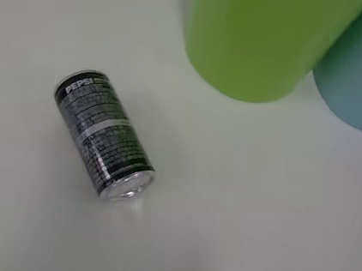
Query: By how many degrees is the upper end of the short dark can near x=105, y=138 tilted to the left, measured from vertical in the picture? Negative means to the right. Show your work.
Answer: Ends: upper x=73, y=74; lower x=133, y=195
Result: 26
